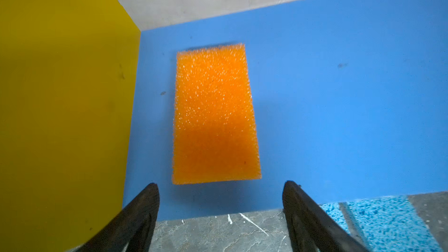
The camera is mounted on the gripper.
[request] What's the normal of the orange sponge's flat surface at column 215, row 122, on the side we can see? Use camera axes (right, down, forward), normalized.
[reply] x=-0.11, y=-0.22, z=-0.97
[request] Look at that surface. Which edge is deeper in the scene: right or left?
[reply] the left edge
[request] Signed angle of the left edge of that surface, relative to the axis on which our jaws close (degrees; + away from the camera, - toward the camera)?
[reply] 8
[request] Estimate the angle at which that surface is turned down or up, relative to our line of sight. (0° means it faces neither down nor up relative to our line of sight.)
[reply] 14 deg up
